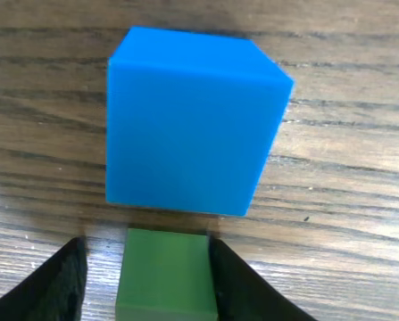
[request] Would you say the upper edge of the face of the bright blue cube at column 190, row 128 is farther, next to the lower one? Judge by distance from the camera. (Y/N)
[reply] N
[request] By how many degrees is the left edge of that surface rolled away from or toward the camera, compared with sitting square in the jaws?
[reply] 3 degrees away from the camera
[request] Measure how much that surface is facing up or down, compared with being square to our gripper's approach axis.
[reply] 4 degrees down
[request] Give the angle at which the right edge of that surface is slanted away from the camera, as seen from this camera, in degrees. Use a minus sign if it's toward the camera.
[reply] 4
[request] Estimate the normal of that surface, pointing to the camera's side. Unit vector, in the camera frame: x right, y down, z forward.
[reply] (0.08, 0.52, -0.85)
